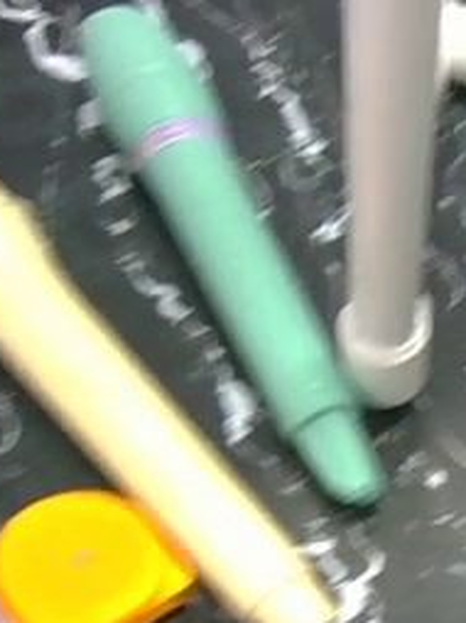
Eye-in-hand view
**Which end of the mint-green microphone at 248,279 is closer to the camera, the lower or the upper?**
the lower end

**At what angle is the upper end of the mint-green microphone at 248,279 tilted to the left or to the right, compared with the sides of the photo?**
to the left by 28°

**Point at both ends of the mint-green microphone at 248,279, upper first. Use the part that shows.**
106,7 and 366,504

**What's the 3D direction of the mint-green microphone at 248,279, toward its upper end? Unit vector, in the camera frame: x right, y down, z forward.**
x=-0.36, y=-0.80, z=0.49

